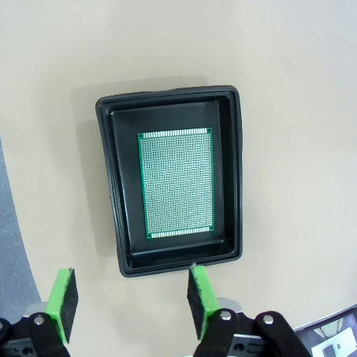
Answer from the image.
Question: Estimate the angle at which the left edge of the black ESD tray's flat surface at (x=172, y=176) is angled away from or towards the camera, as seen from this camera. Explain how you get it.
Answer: Normal (right, down, forward): [0.19, 0.25, -0.95]
Result: 10° towards

